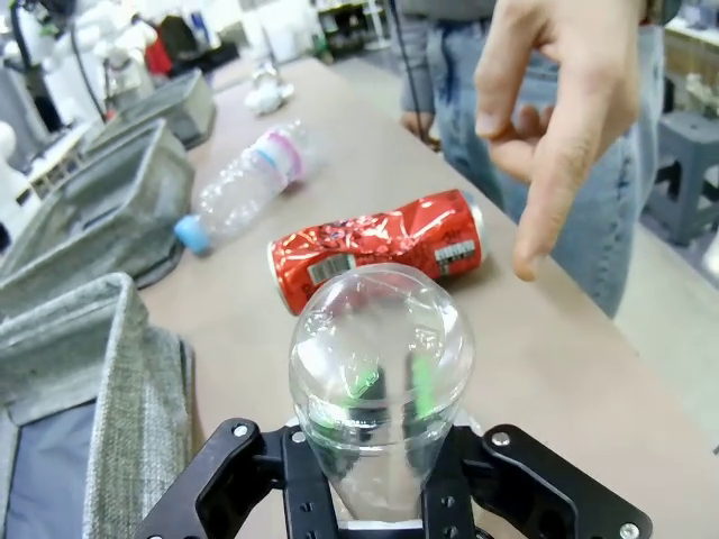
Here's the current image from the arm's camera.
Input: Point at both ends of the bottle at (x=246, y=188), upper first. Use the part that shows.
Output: (x=306, y=130) and (x=189, y=248)
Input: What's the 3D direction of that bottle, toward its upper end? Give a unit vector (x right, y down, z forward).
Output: [0.62, -0.74, 0.27]
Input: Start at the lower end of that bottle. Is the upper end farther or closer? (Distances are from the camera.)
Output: farther
